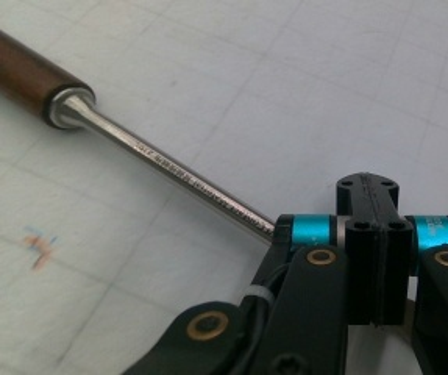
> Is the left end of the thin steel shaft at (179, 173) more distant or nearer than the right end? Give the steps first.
Ends: left (56, 96); right (275, 233)
Axis, right to left (right, down, forward): (-0.79, -0.51, 0.34)
Result: more distant
